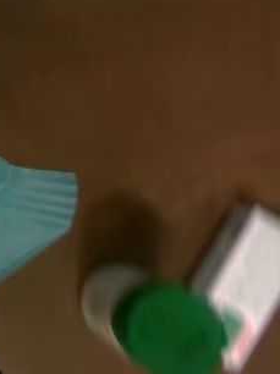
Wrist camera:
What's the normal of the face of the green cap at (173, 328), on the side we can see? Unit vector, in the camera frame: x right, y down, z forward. [0.47, -0.05, -0.88]
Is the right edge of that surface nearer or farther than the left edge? Farther
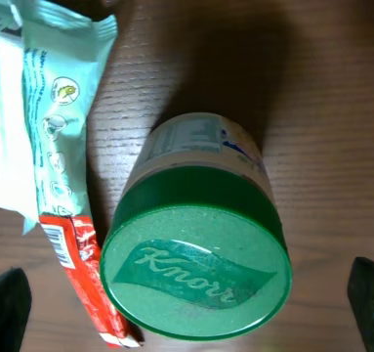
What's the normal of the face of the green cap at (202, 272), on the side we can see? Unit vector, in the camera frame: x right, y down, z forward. [-0.06, 0.45, -0.89]
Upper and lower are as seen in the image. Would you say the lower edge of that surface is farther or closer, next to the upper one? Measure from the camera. Farther
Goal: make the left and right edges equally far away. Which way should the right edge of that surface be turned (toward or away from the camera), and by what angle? Turn it away from the camera by 2 deg
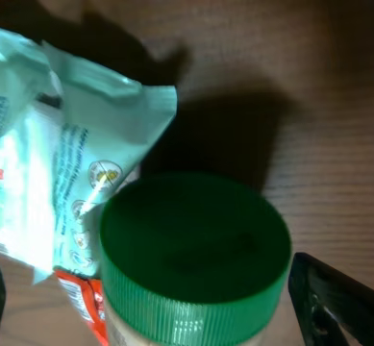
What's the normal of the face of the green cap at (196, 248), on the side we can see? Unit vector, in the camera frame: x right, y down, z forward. [0.09, -0.75, -0.66]
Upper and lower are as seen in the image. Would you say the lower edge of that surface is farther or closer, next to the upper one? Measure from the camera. Closer
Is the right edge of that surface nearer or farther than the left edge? Farther
